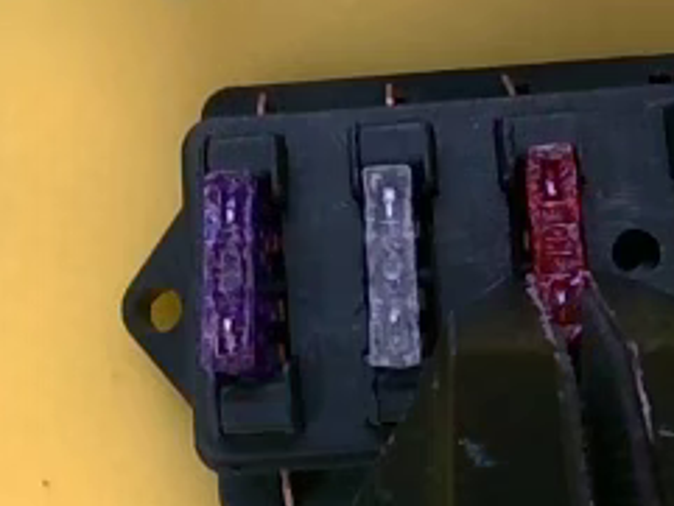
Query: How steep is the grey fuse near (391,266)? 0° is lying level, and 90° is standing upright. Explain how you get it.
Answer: Ends: upper (384,165); lower (398,368)
Axis, lower to upper (right, down, forward): x=-0.06, y=-0.98, z=0.16
Up: x=-0.09, y=-0.15, z=-0.98
Result: 0°
